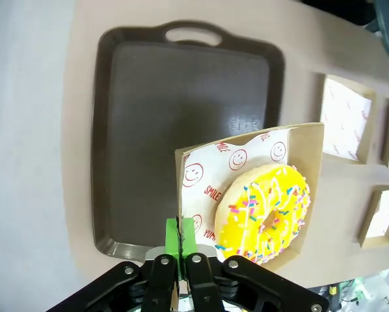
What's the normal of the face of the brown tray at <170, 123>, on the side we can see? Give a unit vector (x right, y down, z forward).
x=0.05, y=0.21, z=-0.98
